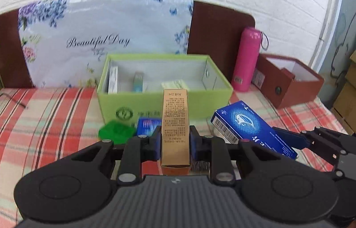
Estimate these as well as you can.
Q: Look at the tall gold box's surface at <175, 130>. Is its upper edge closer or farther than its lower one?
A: farther
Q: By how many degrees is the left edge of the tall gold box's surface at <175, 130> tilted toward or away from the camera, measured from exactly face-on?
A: 2° away
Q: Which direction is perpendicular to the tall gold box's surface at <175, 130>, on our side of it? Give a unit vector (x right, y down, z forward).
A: [-0.01, -0.54, -0.84]
